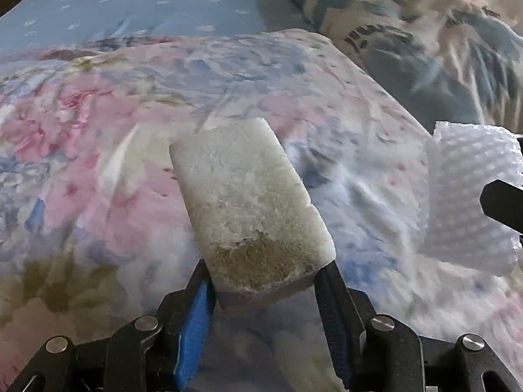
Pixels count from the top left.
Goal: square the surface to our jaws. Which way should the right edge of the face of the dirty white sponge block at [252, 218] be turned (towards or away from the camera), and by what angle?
Turn it 1 degree away from the camera.

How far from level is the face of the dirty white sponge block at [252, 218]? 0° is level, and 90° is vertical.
11 degrees.

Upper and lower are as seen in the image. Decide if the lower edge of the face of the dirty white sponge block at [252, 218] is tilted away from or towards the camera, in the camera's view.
Towards the camera.

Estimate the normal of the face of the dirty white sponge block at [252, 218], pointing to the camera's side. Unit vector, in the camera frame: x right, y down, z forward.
[0.00, -0.49, -0.87]

